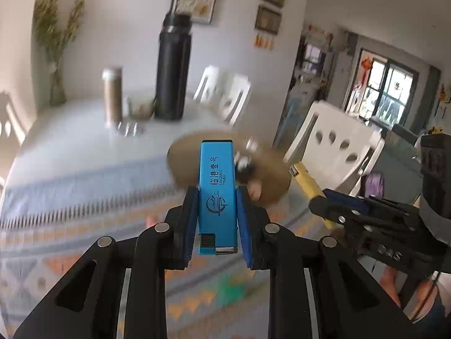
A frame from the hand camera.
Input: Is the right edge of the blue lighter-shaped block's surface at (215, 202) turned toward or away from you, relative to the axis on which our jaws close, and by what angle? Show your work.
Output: Normal (right, down, forward): (0.01, -0.45, -0.89)
Line between the fingertips: (1.00, 0.00, 0.06)
Result: 3 degrees toward
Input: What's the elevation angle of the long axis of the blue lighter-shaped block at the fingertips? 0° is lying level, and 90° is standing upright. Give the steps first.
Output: Ends: lower (218, 254); upper (215, 139)
Axis, upper to lower (right, down, forward): (0.05, 0.89, -0.46)
Up: (0.18, -0.78, -0.60)
Result: 24 degrees
